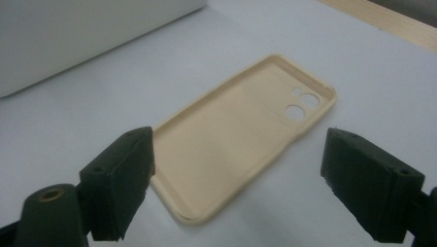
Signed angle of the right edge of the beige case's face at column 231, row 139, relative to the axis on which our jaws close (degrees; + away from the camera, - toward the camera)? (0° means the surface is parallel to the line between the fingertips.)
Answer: -1
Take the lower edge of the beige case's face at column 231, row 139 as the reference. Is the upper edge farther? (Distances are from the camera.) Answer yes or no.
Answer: yes
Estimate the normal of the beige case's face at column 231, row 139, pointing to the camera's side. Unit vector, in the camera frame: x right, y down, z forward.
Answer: [-0.01, -0.54, -0.84]
